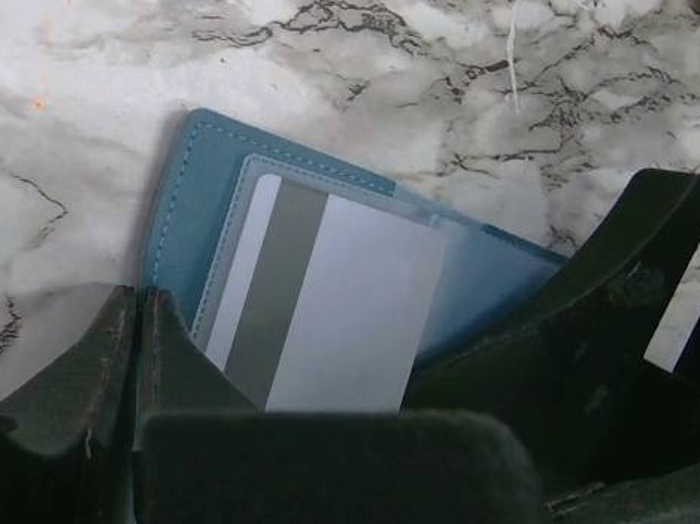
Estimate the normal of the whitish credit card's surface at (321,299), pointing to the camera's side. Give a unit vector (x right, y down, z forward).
x=0.55, y=0.16, z=-0.82
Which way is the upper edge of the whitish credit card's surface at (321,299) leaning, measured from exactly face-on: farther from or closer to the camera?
closer to the camera
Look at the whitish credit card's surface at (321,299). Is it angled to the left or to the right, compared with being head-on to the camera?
to the right
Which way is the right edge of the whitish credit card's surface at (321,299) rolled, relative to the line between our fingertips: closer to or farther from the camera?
farther from the camera
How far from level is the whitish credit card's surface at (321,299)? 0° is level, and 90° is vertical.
3°
